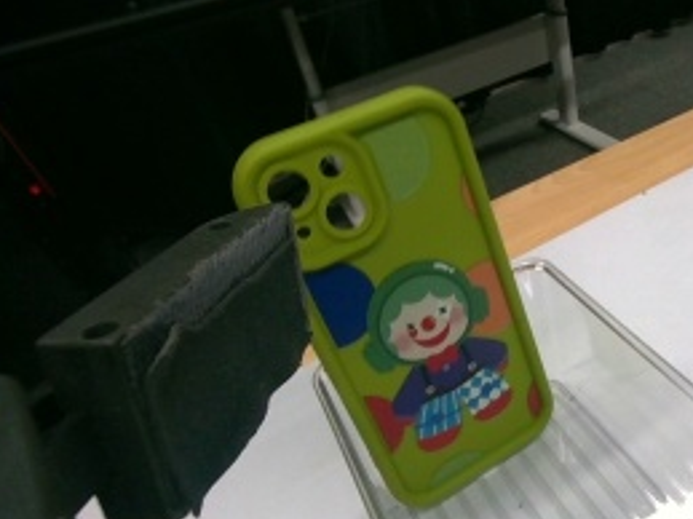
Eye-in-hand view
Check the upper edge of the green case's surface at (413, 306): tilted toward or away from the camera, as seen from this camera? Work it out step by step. Normal (right, down, forward): [0.20, 0.27, -0.94]
Result: Toward.
